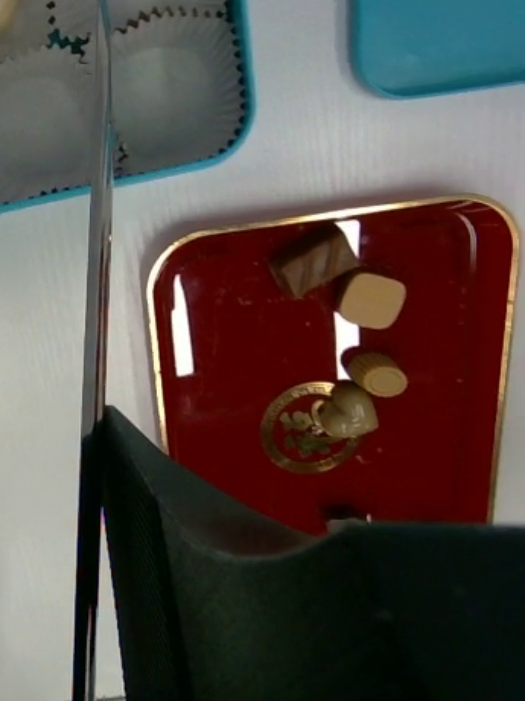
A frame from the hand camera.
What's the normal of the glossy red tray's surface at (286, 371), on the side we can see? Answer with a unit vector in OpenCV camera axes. x=0.24, y=0.35, z=-0.90
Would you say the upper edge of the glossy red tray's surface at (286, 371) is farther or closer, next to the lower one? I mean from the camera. Closer
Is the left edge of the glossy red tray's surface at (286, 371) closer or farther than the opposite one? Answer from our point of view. Closer
